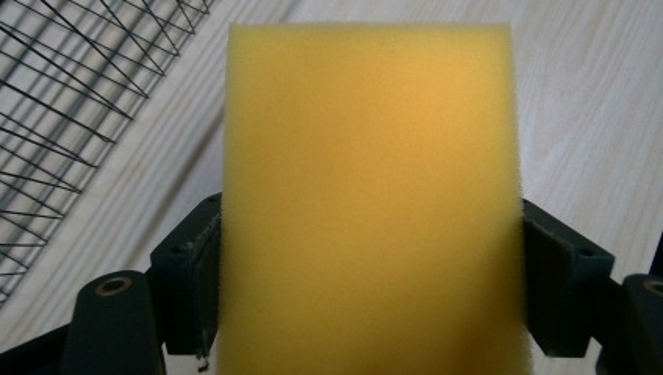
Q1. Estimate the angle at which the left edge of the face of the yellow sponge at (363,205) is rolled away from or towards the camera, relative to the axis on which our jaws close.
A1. towards the camera by 1°

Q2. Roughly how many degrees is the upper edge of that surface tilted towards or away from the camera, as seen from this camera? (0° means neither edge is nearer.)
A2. 0°

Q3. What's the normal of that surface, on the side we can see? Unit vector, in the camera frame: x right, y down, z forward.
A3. (0.01, -0.05, -1.00)

